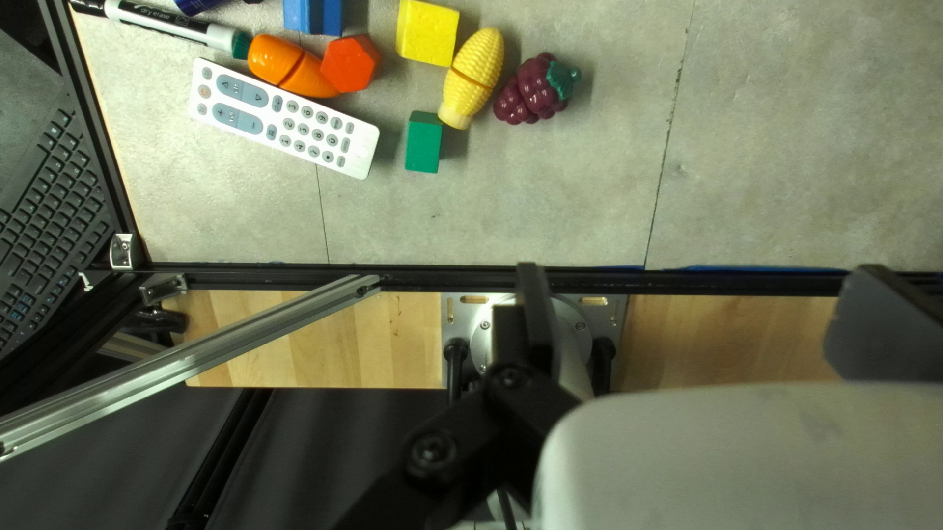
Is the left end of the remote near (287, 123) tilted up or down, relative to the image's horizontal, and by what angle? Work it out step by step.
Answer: Ends: left (187, 84); right (374, 157)
Result: up by 21°
